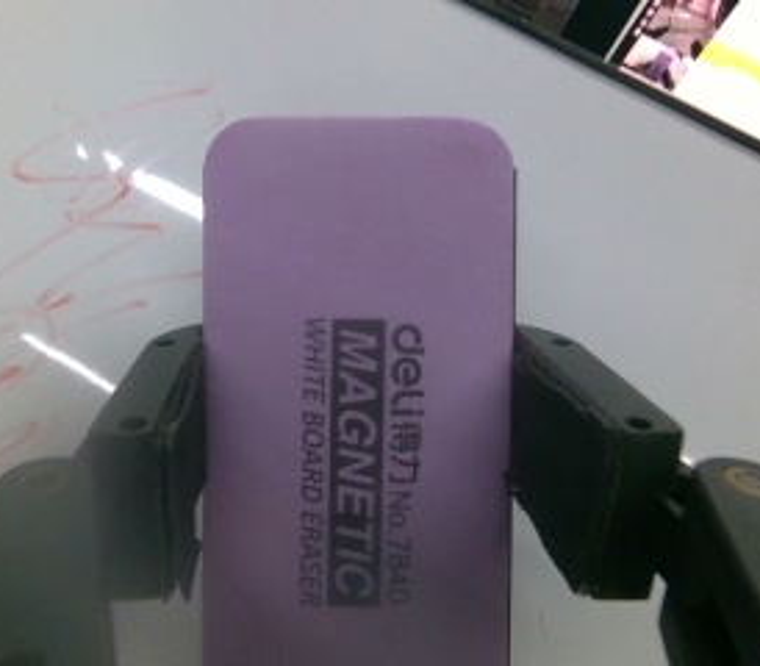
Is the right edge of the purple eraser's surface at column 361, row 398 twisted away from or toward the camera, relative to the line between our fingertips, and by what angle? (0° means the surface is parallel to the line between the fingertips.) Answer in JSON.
{"direction": "toward", "degrees": 1}
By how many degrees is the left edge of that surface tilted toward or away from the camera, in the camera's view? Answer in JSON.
{"direction": "toward", "degrees": 5}
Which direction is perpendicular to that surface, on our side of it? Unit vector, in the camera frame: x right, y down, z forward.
(0.12, -0.05, -0.99)
